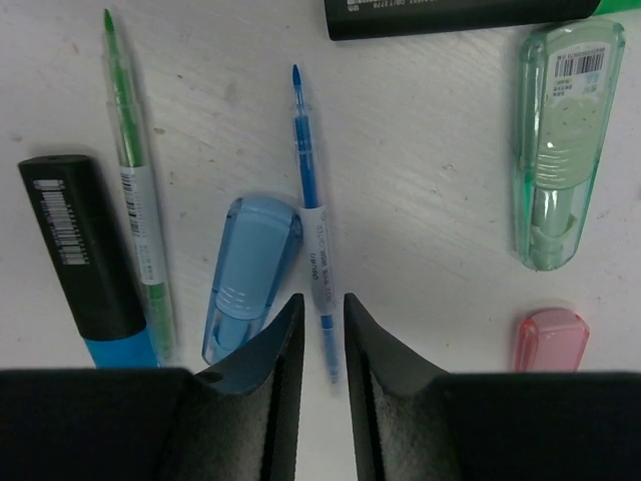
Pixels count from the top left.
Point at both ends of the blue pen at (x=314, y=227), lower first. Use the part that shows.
(x=335, y=382) and (x=293, y=65)

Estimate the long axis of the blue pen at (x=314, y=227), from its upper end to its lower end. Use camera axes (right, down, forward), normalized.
x=0.11, y=0.88, z=0.46

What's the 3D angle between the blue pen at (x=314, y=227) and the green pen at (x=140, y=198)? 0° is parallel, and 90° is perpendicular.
9 degrees

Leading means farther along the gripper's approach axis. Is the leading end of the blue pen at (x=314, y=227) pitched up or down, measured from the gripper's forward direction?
up

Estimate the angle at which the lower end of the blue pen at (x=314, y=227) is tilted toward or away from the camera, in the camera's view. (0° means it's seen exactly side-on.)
away by 30 degrees

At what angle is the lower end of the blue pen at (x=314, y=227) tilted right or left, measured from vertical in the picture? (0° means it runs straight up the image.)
right by 7 degrees

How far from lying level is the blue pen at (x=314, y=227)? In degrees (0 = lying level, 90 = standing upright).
1 degree

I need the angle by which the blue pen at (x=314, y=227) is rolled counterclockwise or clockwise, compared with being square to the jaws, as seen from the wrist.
counterclockwise by 6 degrees

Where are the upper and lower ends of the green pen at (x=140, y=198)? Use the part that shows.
(x=109, y=9) and (x=168, y=362)

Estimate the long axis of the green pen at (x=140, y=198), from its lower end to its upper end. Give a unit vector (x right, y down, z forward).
x=0.05, y=-0.89, z=-0.45

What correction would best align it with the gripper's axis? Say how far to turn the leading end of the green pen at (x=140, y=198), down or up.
turn it down by 67 degrees

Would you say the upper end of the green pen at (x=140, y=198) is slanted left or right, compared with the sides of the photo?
left

